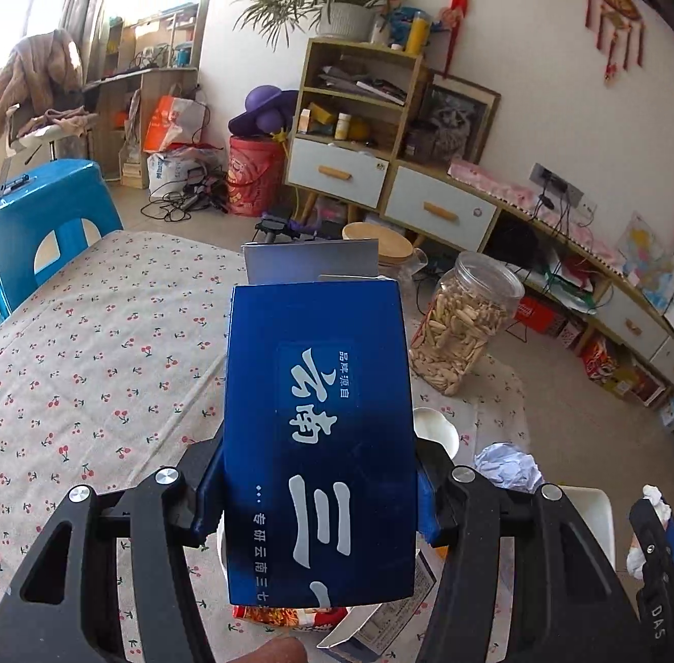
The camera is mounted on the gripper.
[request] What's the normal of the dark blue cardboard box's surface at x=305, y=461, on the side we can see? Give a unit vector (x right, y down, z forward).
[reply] (0.02, -0.37, -0.93)
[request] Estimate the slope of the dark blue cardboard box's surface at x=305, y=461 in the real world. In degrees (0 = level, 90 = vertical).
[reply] 27 degrees
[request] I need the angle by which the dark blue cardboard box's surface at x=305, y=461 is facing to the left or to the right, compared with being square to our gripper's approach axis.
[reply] Left by 4 degrees
